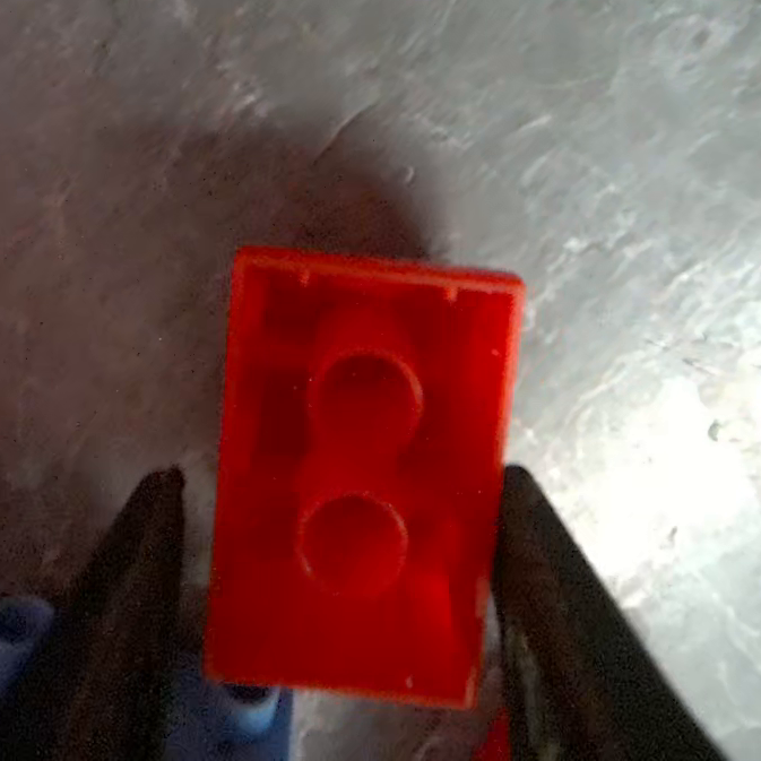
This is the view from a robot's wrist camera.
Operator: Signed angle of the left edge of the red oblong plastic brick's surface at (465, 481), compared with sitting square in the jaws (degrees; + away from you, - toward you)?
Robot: 3
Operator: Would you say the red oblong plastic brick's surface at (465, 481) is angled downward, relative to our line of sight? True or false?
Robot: true
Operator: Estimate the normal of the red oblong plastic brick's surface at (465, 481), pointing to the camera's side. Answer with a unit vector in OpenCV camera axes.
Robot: (0.02, 0.29, -0.96)
